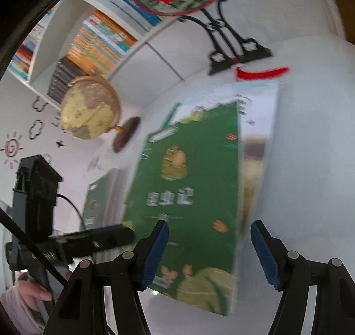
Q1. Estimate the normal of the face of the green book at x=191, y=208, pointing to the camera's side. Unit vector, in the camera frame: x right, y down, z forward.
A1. (-0.63, -0.46, -0.62)

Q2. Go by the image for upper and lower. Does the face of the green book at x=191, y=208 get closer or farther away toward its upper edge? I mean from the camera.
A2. Farther away

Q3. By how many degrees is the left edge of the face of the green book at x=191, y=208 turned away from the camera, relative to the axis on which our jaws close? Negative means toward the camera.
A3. 30

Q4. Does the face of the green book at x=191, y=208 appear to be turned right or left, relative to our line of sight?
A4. Left

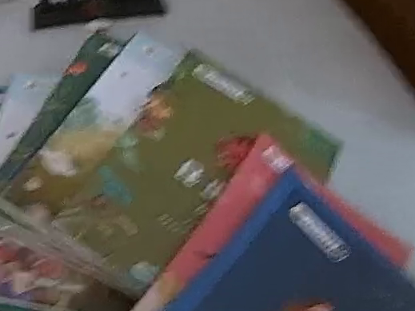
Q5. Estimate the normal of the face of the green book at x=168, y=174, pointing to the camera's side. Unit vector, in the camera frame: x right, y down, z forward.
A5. (0.29, -0.57, -0.77)

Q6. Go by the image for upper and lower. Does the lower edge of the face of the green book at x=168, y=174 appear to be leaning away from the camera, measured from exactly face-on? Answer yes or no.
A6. No

